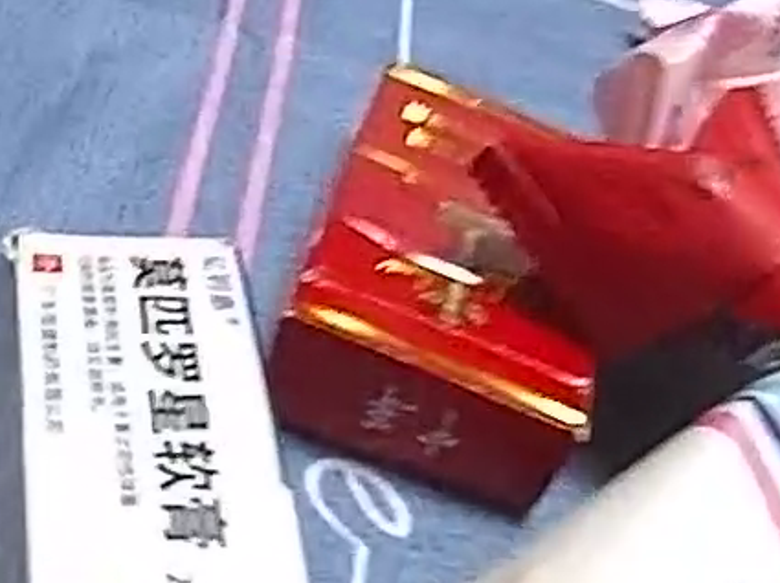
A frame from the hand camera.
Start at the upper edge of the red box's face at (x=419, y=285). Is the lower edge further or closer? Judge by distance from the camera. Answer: closer
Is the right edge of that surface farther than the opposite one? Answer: yep
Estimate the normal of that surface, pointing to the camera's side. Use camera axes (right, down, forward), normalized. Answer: [0.28, -0.69, -0.67]
